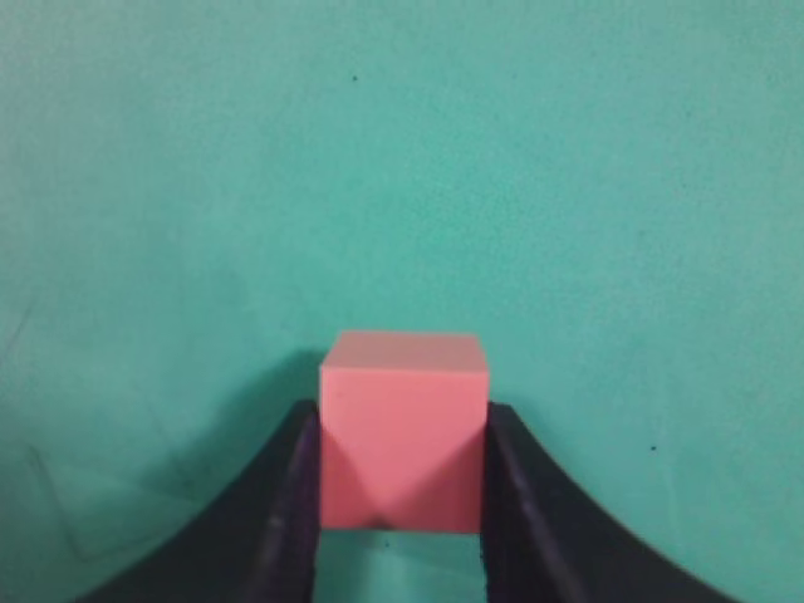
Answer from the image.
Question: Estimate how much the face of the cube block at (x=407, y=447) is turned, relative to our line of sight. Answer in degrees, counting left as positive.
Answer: 0

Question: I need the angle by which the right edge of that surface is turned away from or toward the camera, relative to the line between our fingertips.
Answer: 2 degrees toward

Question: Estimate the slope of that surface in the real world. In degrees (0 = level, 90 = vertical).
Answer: 8 degrees

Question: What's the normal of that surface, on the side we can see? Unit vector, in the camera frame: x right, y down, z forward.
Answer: x=-0.02, y=0.07, z=-1.00

